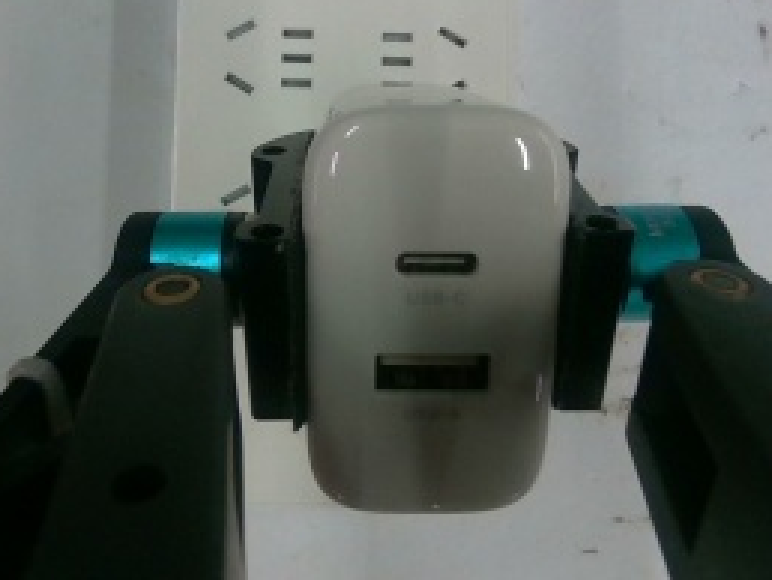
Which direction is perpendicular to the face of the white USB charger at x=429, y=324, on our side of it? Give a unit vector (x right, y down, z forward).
x=0.03, y=0.30, z=-0.95

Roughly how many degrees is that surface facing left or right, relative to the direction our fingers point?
1 deg left

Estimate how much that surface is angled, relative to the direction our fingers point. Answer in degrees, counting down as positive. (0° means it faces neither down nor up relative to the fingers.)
-7

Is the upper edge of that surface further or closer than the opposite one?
closer

